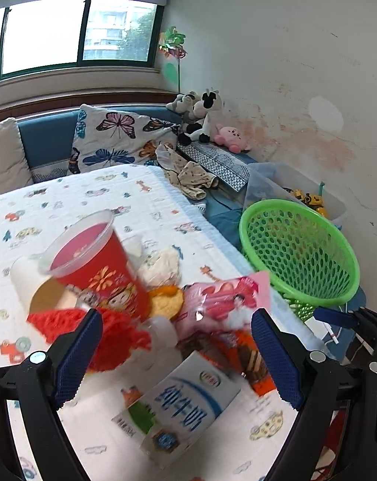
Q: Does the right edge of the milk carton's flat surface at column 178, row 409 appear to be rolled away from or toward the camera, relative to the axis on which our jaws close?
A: away
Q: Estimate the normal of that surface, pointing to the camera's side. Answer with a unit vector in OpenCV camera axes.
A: x=0.21, y=-0.74, z=-0.64
